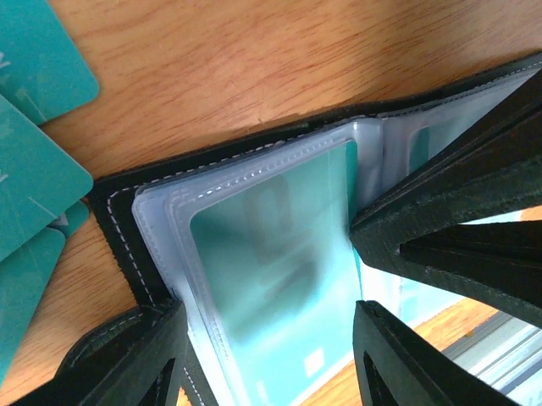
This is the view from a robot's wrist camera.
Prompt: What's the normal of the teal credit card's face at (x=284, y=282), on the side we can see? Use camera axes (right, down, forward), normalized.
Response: [0.38, 0.42, -0.82]

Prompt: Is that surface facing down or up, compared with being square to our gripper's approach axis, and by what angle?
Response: Down by 1°

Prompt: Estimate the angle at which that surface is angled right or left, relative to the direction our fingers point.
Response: Right by 23°

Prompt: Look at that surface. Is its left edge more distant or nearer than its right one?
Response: Nearer

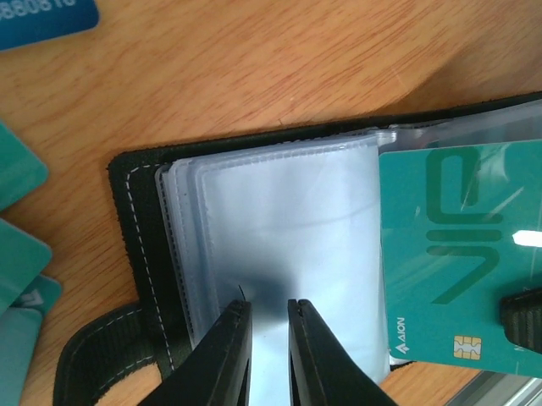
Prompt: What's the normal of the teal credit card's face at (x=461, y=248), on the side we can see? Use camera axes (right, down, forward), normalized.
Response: [-0.31, 0.44, -0.84]

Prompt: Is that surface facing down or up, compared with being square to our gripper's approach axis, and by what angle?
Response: Down by 1°

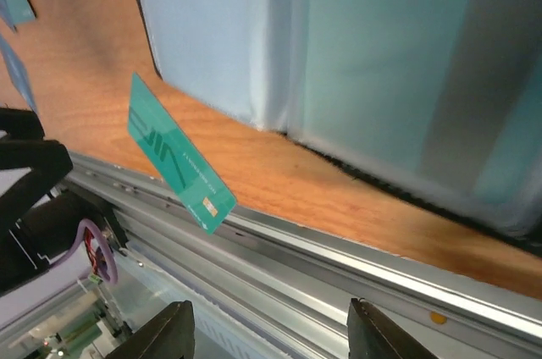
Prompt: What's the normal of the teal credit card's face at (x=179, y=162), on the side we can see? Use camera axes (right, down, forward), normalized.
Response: [-0.67, 0.45, -0.59]

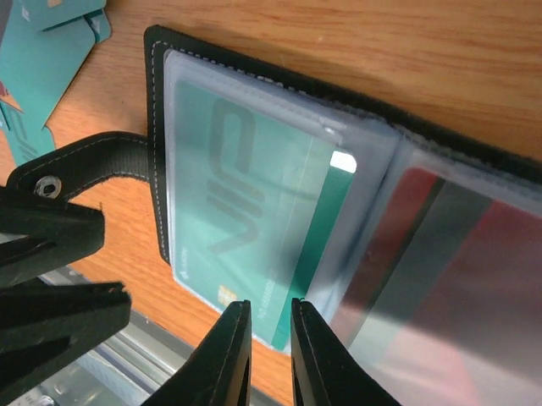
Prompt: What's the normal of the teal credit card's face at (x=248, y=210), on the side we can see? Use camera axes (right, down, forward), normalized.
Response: [-0.52, 0.46, -0.72]

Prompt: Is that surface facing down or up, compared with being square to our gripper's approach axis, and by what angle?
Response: Down by 6°

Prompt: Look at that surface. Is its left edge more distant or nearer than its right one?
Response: More distant

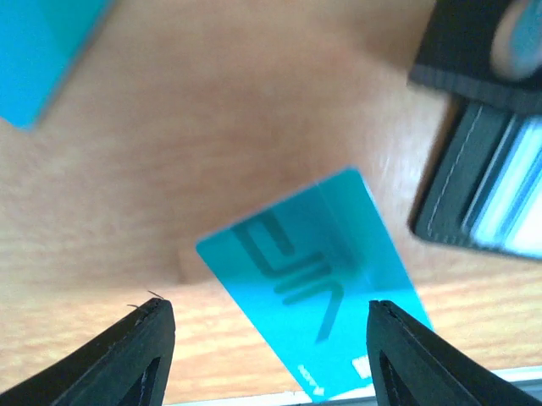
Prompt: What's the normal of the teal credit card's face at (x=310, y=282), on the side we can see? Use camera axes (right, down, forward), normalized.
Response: [-0.02, 0.44, -0.90]

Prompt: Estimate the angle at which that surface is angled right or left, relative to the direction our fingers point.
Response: 0°

